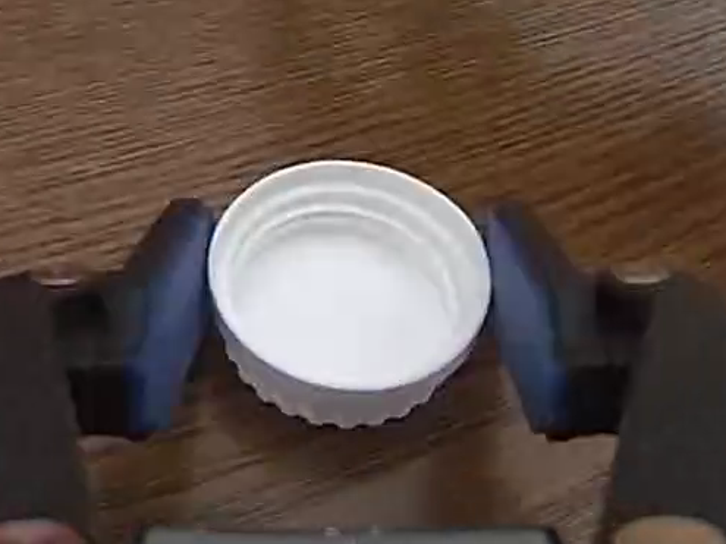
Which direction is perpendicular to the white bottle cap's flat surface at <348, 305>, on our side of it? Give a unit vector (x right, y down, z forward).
(0.02, -0.60, -0.80)
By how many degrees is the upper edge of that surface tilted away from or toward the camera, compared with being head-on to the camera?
away by 35 degrees
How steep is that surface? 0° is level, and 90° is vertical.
6 degrees
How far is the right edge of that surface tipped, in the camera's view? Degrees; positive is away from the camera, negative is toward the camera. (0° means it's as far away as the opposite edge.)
1
